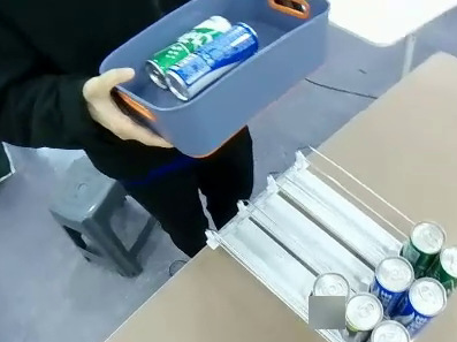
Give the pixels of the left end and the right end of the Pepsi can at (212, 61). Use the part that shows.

(171, 91) and (255, 32)

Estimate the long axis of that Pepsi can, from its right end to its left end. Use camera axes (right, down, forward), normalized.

(-0.72, 0.63, -0.28)

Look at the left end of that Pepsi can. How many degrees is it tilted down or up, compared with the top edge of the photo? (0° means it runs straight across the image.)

down by 35 degrees

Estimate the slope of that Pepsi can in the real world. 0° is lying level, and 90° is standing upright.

0 degrees

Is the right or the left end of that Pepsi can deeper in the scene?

right

